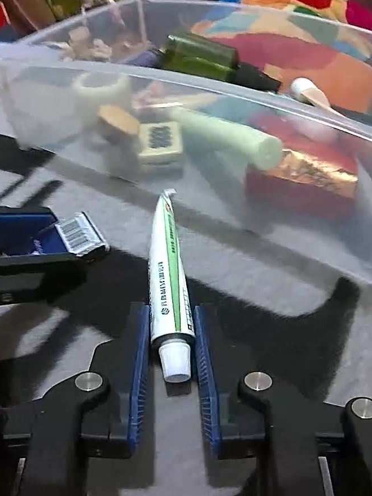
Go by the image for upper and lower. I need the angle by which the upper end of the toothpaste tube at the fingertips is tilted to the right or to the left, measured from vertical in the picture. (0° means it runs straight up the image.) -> Left by 5°
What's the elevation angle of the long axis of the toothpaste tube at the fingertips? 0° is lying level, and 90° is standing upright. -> 1°
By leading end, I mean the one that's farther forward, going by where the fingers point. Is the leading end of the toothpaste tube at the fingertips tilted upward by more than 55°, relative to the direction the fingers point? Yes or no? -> No
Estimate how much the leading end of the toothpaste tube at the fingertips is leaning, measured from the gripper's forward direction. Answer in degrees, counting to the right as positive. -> -5
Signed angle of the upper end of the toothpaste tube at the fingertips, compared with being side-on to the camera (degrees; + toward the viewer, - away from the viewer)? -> -36
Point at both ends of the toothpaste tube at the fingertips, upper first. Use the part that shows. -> (159, 190) and (176, 382)
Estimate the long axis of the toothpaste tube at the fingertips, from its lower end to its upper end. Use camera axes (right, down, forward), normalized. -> x=-0.11, y=-0.77, z=0.63
